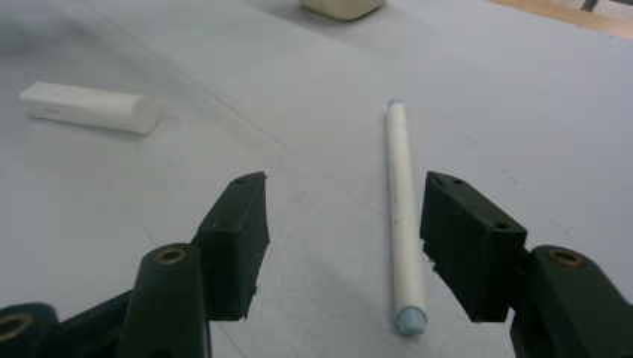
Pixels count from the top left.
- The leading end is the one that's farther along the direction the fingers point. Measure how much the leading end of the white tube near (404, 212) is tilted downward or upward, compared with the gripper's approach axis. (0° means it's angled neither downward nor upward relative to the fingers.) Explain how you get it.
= Ends: upper (395, 99); lower (412, 334)
Axis, lower to upper (right, down, forward): (0.11, -0.75, 0.65)
Fingers: (-0.01, -0.31, 0.95)
Result: Upward by 31°.
